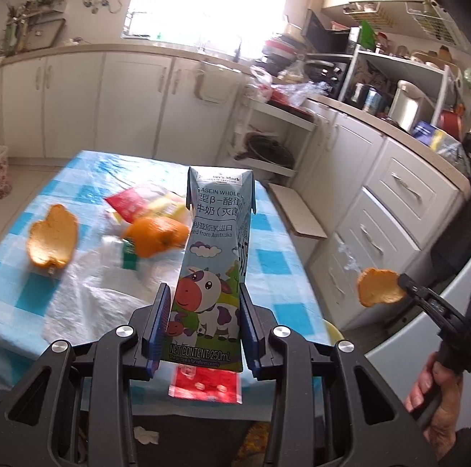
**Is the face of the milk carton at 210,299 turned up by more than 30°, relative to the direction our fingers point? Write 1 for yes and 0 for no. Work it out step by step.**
Normal (right, down, forward): [0.04, -0.40, -0.92]
Fingers: [-0.16, -0.26, 0.95]
Result: 1

